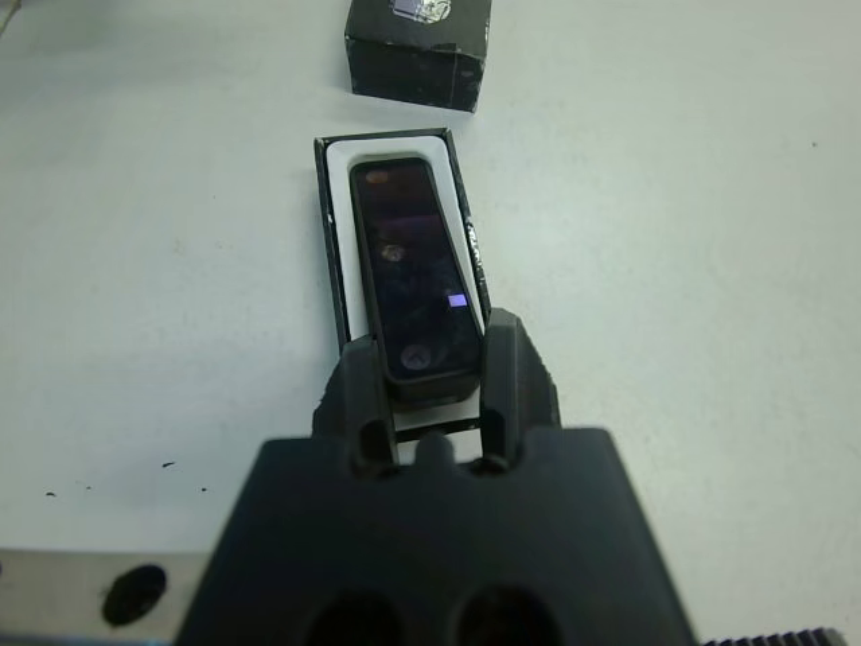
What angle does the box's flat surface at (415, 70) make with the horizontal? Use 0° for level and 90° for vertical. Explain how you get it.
Normal (right, down, forward): [-0.12, 0.92, -0.38]
Up: [0.06, -0.31, -0.95]
Result: 86°
